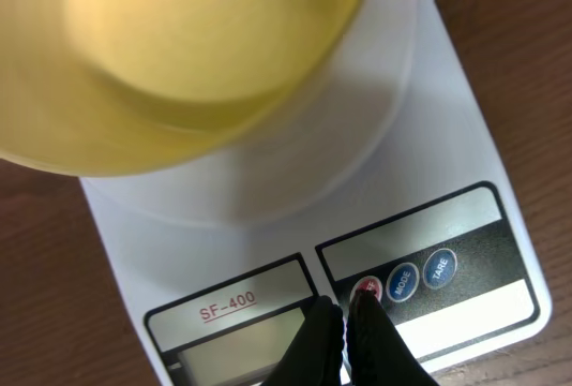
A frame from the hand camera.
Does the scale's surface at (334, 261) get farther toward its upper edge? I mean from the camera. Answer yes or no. No
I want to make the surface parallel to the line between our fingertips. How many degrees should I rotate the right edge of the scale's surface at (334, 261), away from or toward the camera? Turn it away from the camera by 3°
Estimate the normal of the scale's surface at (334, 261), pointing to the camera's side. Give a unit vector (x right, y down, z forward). (-0.22, 0.08, -0.97)
